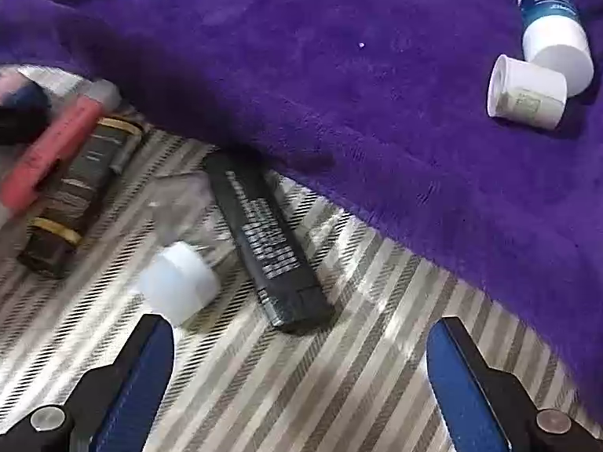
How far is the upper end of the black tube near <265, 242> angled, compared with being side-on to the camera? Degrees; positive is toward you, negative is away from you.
-28

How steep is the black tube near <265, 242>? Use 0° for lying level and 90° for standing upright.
0°

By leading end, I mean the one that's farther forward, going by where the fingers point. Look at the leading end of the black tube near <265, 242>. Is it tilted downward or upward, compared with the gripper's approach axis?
up

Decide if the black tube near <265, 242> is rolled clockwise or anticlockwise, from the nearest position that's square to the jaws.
anticlockwise

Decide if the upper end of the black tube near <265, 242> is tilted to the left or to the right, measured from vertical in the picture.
left

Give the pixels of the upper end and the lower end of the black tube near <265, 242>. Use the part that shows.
<220, 147> and <312, 337>

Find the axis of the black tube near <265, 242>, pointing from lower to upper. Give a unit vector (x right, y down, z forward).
(-0.42, -0.79, 0.45)

